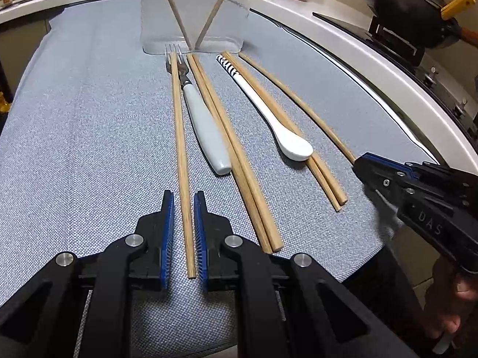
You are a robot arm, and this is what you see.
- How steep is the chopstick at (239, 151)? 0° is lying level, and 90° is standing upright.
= 1°
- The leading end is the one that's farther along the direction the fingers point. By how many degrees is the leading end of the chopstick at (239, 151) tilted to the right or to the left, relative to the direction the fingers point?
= left by 11°
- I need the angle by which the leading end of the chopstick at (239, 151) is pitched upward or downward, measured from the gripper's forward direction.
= up by 30°
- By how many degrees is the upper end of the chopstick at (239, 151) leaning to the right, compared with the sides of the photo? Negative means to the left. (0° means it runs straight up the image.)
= -24
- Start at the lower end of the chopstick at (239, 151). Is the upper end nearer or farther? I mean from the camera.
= farther
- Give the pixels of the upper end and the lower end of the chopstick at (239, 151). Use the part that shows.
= (193, 54) and (278, 250)
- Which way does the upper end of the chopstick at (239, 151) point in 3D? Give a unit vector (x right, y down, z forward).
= (-0.31, -0.80, 0.51)
